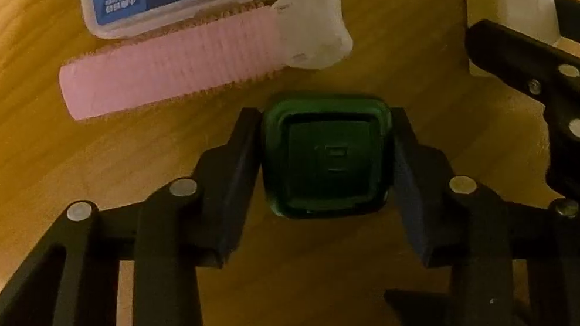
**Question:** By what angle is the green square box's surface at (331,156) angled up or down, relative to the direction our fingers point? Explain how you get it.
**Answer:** Normal (right, down, forward): [0.07, 0.31, -0.95]
Fingers: [0.06, -0.60, 0.79]
Result: up by 19°

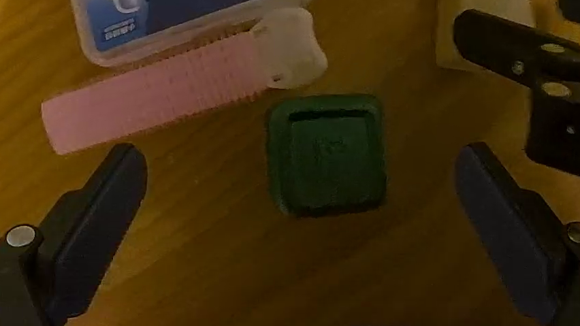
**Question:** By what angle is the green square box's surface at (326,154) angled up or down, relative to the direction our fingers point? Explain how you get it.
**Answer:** Normal (right, down, forward): [0.14, 0.09, -0.99]
Fingers: [0.00, -0.55, 0.84]
Result: up by 28°

